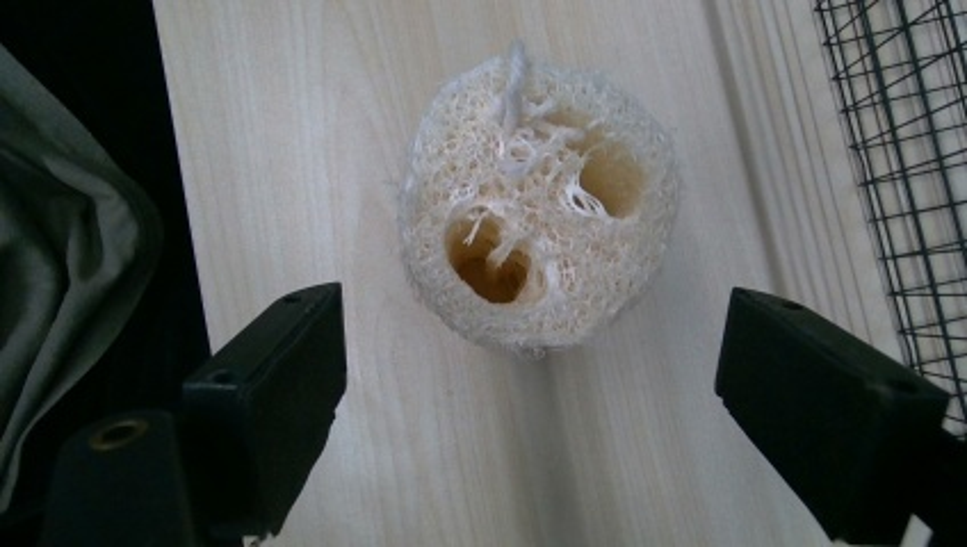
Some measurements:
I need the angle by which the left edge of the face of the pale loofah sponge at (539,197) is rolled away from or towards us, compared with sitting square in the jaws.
towards by 2 degrees
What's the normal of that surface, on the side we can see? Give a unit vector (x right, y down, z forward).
(0.05, 0.04, -1.00)
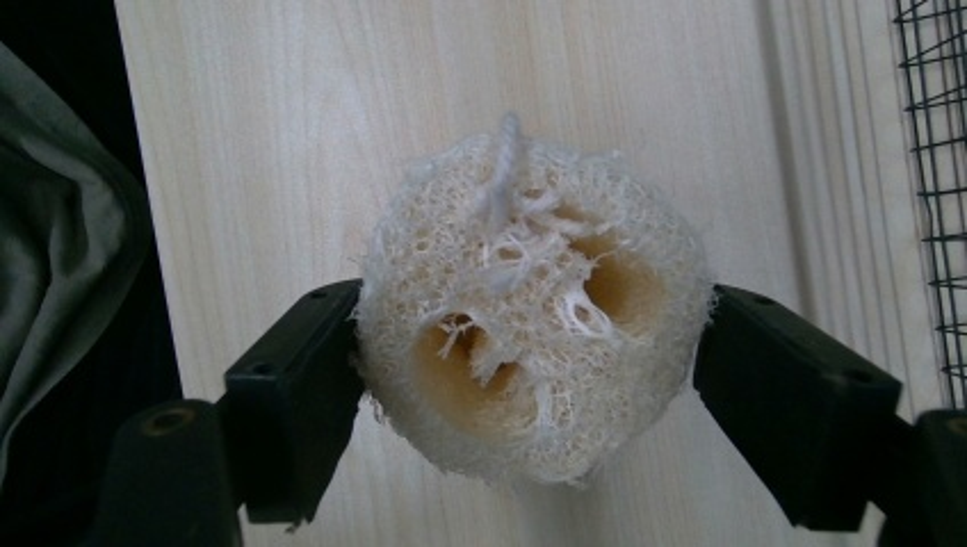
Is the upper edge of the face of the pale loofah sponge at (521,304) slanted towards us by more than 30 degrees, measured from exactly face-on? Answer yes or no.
no
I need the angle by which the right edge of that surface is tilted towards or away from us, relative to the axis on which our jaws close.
0 degrees
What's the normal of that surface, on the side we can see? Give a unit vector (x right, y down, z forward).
(0.01, 0.21, -0.98)
